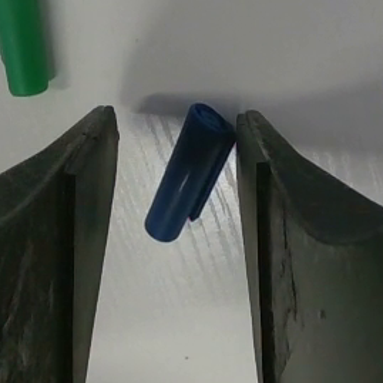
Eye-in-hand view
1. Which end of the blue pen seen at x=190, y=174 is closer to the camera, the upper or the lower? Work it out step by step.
Ends: upper x=221, y=112; lower x=157, y=240
Axis, lower to upper (right, down, forward): [0.40, -0.77, -0.49]
Result: upper
